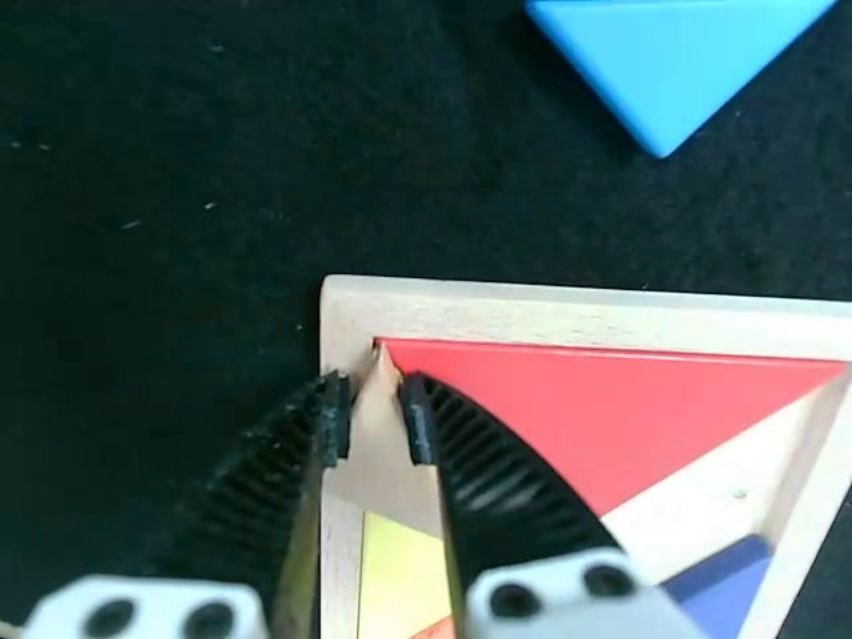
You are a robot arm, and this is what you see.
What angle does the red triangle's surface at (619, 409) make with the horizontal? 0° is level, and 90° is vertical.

1 degree

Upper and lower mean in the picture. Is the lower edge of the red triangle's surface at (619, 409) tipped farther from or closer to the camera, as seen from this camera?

farther

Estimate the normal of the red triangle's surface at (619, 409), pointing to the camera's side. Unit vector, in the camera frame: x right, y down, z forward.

x=0.03, y=0.46, z=-0.89

